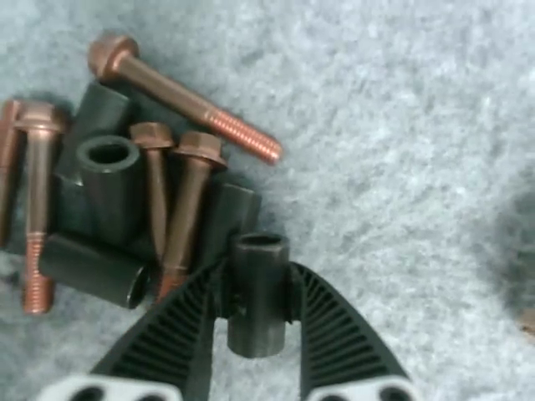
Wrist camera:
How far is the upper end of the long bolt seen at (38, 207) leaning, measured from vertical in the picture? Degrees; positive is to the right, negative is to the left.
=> 3
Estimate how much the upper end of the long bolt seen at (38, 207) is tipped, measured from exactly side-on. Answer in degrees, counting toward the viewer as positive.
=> 4
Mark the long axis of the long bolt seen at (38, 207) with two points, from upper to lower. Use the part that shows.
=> (44, 102) and (33, 314)
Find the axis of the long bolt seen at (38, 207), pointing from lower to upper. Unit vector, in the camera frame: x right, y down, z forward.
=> (0.06, -1.00, -0.01)
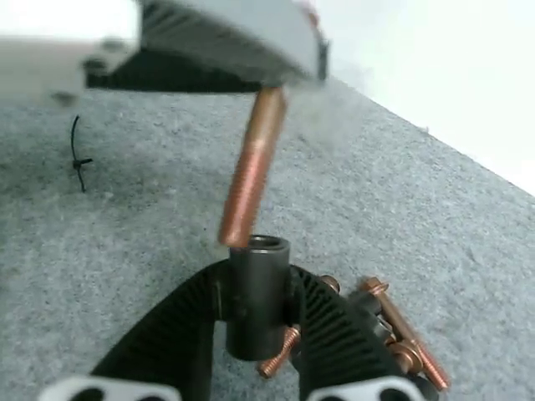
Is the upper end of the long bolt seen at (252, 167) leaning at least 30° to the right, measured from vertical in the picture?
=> no
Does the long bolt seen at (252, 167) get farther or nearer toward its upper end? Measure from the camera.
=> farther
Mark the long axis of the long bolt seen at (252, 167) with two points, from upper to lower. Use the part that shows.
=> (274, 86) and (230, 247)
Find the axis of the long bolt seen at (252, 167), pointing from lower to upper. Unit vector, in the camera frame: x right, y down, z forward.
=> (0.25, -0.96, 0.08)
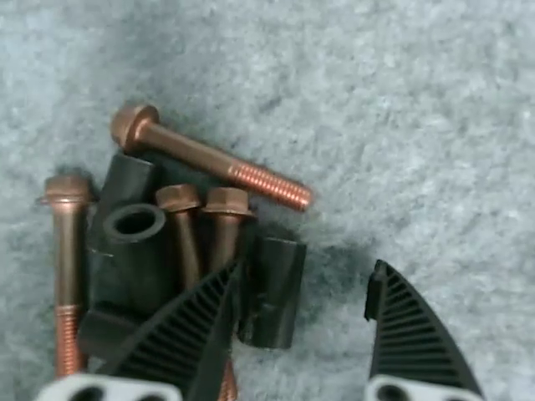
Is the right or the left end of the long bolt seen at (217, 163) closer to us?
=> the right end
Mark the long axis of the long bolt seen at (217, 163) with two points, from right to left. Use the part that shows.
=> (312, 202) and (112, 119)
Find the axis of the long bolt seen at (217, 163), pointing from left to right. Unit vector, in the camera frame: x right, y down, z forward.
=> (0.91, 0.38, -0.14)
